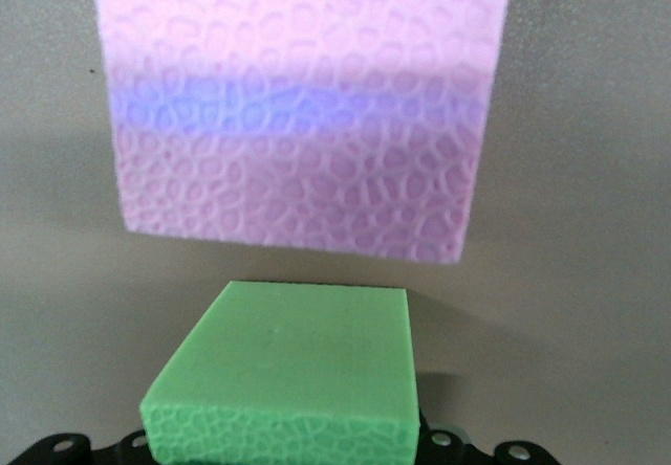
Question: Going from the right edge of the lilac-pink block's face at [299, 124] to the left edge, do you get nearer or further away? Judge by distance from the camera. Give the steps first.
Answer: Normal (right, down, forward): x=-0.09, y=0.30, z=-0.95
Result: Further away

